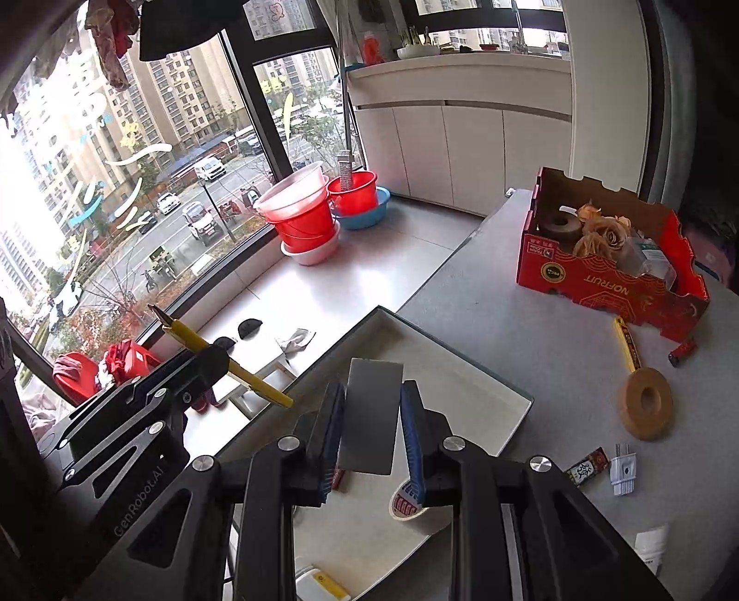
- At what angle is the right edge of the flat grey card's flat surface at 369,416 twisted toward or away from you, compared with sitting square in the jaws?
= away by 2 degrees
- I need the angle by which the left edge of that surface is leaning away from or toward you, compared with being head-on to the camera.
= toward by 2 degrees
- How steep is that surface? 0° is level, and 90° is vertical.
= 25 degrees
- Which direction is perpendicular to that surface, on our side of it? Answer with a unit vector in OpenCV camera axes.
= [0.03, -0.36, -0.93]
